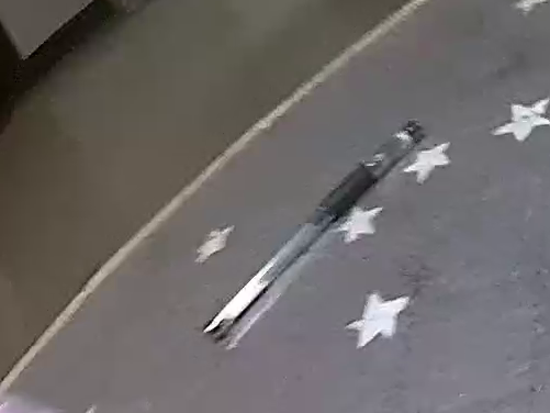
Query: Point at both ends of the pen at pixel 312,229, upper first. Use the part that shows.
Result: 420,125 and 209,338
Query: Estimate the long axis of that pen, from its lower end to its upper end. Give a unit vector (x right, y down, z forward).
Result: (0.73, -0.67, 0.11)
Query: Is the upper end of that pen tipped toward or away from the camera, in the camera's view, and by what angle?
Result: 8 deg away
